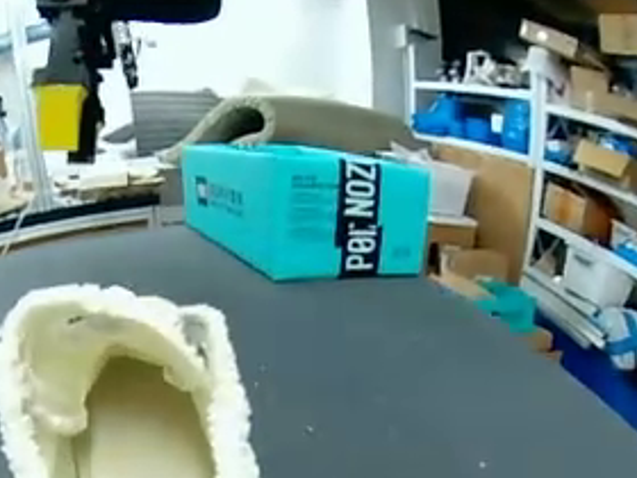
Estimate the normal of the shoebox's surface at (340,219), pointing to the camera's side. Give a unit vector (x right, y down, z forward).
(0.51, 0.23, -0.83)
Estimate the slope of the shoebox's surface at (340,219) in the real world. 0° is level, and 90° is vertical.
89°
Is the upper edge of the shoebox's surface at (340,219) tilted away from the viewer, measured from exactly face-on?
nope
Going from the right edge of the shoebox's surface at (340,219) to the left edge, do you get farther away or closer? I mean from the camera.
closer
